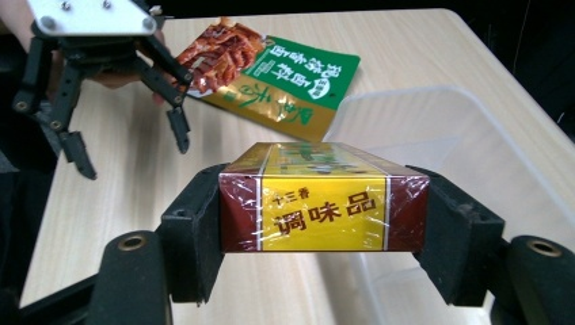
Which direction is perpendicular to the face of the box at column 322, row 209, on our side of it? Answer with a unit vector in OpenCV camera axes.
(0.05, 0.15, -0.99)
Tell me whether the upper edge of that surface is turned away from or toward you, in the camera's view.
Toward
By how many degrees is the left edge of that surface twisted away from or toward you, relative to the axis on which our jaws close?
Toward by 2°
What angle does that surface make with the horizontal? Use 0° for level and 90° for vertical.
42°
